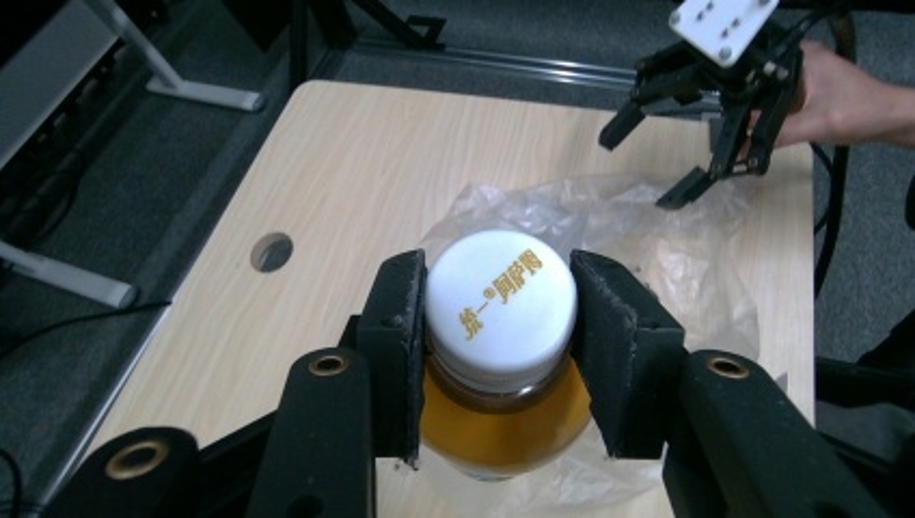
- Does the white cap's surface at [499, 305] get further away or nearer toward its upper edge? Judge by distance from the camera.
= further away
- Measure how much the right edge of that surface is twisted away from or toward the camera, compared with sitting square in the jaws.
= 2° toward the camera
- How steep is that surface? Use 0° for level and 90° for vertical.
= 8°
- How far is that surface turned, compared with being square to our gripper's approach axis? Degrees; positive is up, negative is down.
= 40
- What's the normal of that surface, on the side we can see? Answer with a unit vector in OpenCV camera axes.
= x=-0.04, y=-0.38, z=-0.93
